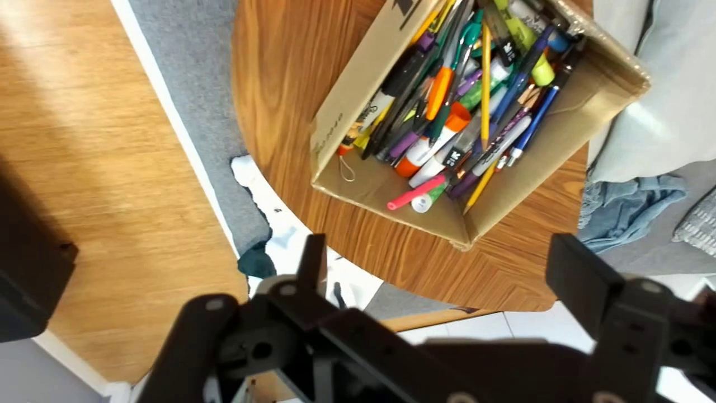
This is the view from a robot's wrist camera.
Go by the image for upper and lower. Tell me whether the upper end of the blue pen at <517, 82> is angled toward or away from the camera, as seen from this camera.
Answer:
toward
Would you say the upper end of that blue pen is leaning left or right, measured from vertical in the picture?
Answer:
right
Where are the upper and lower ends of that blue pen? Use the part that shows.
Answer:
<552, 25> and <486, 134>
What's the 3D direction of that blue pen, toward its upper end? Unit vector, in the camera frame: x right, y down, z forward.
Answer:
[0.11, -0.49, -0.86]
